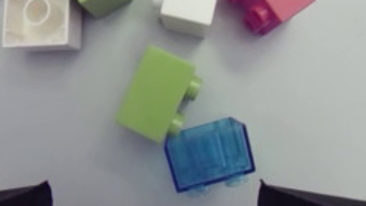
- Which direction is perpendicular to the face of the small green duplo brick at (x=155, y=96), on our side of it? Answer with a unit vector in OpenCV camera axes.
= x=0.02, y=0.05, z=-1.00
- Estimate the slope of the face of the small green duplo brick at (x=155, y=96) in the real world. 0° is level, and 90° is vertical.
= 2°.
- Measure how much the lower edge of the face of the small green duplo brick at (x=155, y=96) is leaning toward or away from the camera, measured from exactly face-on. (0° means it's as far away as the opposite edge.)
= Away from the camera by 2°.
